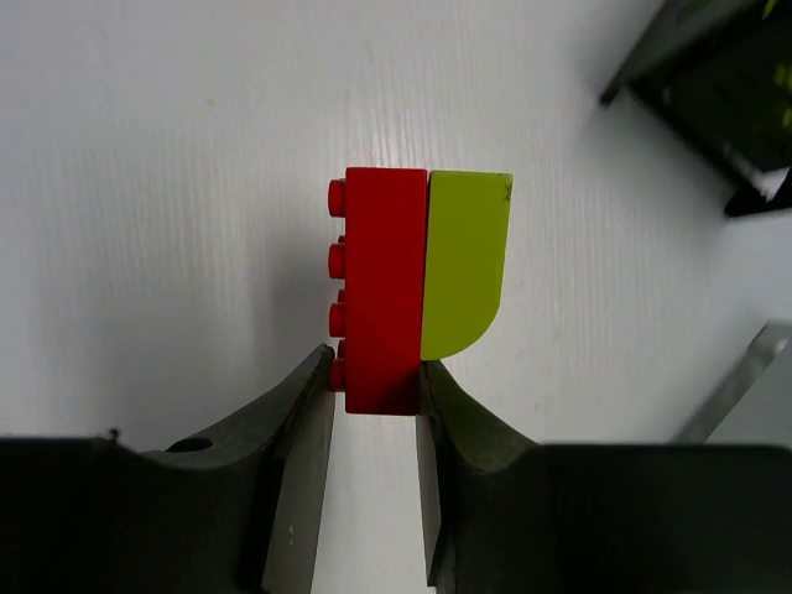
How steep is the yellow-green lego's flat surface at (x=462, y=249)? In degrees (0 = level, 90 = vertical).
16 degrees

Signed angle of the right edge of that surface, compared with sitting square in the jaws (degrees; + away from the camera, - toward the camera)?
0

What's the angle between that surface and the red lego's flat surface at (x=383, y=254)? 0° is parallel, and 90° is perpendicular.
1 degree

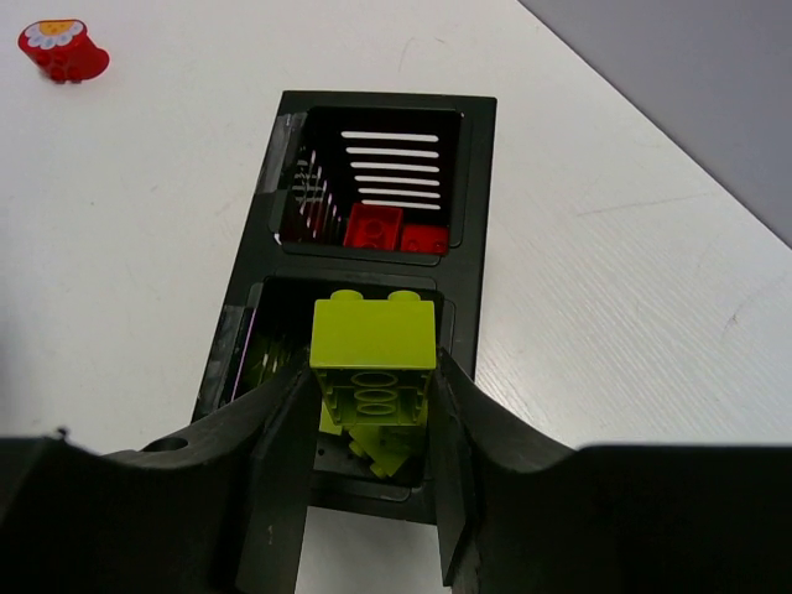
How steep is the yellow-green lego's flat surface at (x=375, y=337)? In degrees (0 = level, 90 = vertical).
8 degrees

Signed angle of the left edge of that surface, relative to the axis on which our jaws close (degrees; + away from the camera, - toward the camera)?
-1

